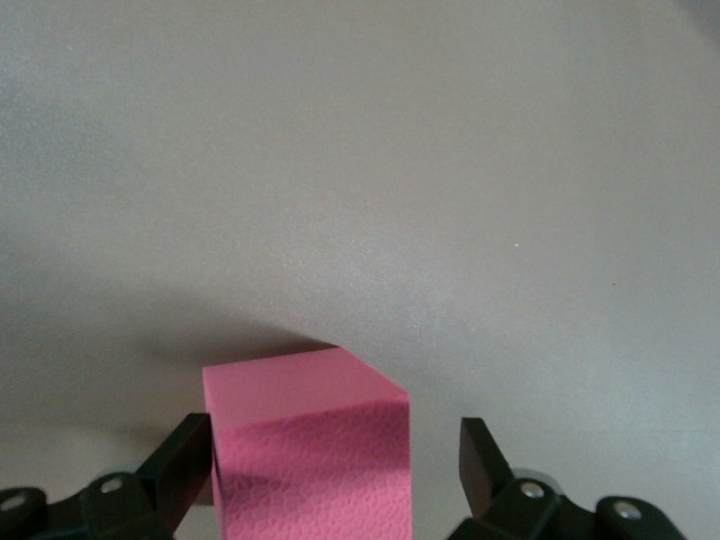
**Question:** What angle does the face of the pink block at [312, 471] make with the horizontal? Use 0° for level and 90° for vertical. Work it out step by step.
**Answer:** Normal (right, down, forward): [0.36, 0.09, -0.93]
Up: [0.38, 0.09, -0.92]
Result: 1 degree

